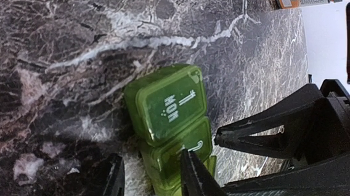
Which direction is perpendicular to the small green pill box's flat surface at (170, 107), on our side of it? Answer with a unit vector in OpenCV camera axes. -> (0.68, 0.13, -0.72)
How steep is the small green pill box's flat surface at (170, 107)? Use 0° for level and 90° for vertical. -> 4°.
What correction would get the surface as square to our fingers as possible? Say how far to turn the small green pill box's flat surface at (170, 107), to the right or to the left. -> Turn it to the left by 40°.
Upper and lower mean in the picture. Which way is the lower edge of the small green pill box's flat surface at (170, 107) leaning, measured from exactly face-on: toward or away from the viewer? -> Away from the viewer.
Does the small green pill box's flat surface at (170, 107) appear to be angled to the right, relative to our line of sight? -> Yes.
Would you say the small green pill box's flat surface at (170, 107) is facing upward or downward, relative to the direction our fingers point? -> Upward.
